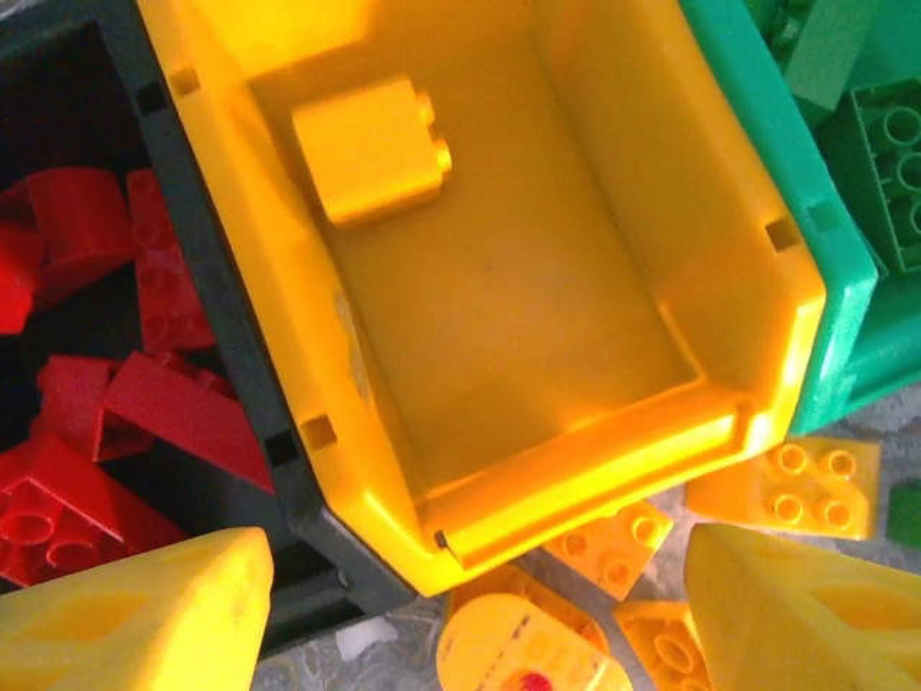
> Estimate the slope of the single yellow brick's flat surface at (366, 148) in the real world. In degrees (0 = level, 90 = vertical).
2 degrees
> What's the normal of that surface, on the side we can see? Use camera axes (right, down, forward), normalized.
(0.00, -0.02, -1.00)
